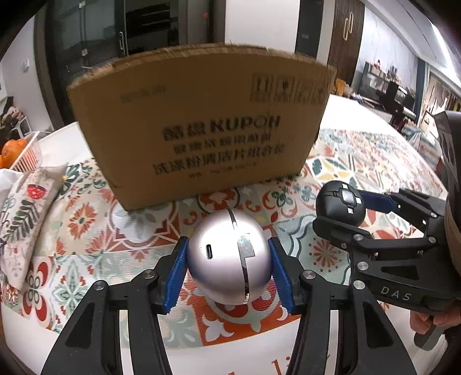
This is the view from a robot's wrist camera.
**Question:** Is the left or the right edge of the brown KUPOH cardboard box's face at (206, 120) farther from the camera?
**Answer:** the right edge

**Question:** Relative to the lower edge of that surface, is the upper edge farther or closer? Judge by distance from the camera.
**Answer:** closer

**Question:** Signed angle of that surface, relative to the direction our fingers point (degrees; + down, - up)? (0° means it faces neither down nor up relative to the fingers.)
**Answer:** 37

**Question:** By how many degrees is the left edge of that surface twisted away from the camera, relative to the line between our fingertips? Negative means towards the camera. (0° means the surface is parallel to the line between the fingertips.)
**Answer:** -17

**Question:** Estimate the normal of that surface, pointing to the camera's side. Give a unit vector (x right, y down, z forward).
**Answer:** x=0.31, y=0.73, z=-0.61

